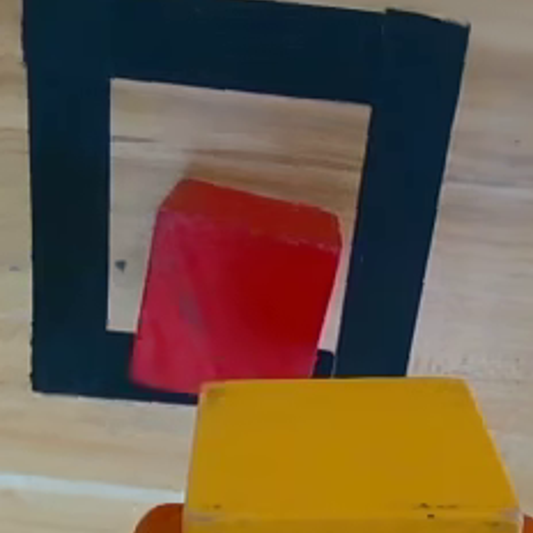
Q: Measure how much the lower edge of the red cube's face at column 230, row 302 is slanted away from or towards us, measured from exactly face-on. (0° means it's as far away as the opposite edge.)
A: 18 degrees away
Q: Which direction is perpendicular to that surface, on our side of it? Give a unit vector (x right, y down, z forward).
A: (-0.08, 0.27, -0.96)
